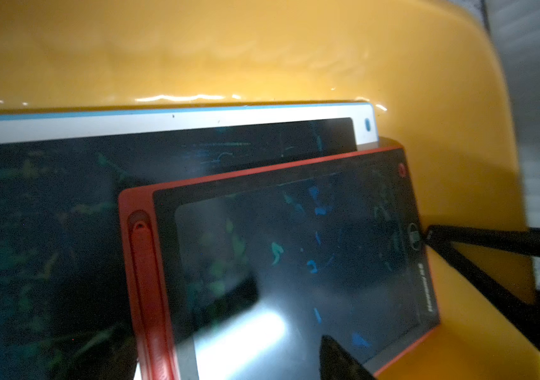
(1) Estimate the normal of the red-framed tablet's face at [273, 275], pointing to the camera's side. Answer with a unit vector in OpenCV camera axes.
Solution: x=0.54, y=-0.02, z=-0.84
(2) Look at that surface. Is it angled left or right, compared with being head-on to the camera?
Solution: right
